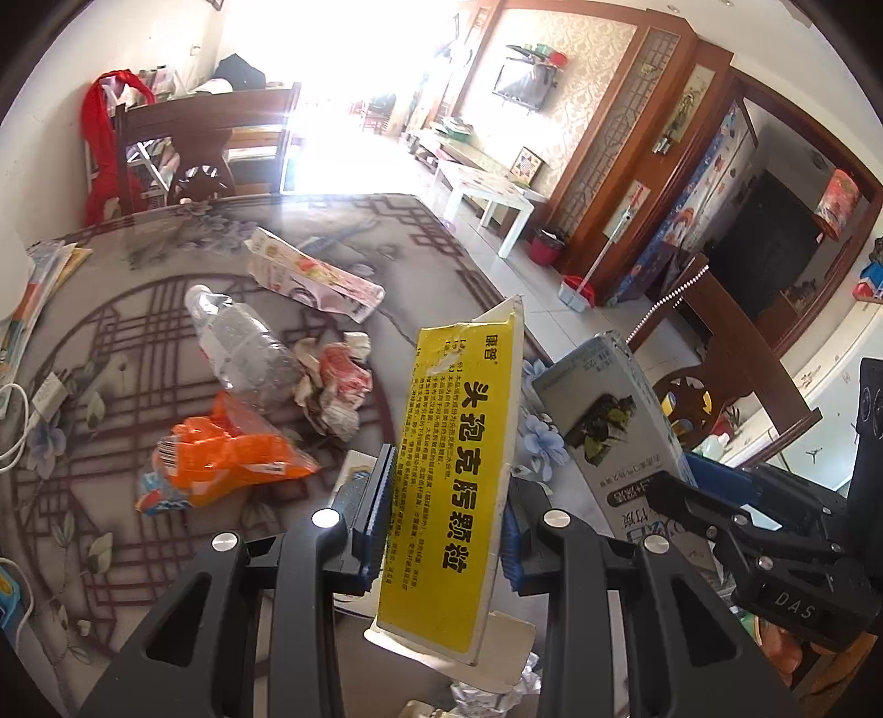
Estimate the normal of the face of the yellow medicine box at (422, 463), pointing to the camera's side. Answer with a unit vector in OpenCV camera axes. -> x=-0.53, y=-0.32, z=-0.79
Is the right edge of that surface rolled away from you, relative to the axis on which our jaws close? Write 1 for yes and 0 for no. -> 0
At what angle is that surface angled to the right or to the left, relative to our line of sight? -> Left by 35°
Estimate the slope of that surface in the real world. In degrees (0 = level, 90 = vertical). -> 54°
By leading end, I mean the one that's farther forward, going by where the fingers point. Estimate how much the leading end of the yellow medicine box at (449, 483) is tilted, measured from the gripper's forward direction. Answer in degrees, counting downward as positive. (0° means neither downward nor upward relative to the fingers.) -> -60
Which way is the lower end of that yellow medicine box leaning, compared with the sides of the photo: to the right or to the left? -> Left
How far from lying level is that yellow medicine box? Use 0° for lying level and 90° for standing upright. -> 27°
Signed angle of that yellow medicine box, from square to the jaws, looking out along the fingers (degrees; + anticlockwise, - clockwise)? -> -9
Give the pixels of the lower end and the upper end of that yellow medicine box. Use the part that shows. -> (421, 656) and (472, 306)
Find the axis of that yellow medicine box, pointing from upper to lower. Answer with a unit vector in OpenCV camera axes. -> x=-0.14, y=0.95, z=-0.29
